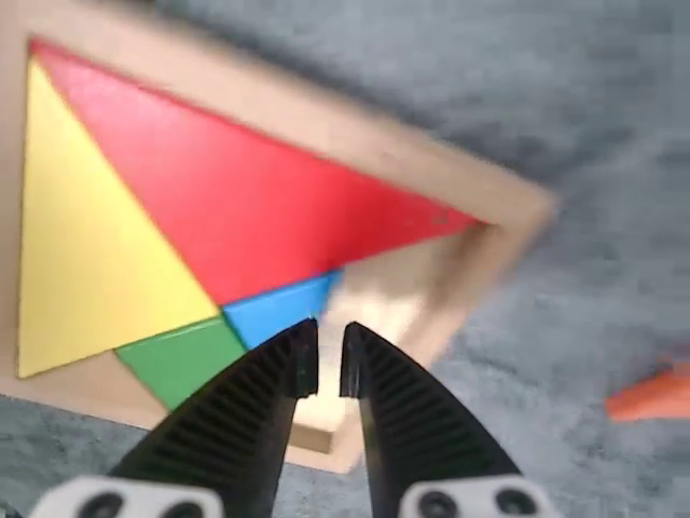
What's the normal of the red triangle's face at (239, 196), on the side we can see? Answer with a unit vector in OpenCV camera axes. (-0.02, 0.57, -0.82)
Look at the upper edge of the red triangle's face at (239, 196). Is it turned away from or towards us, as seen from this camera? Towards
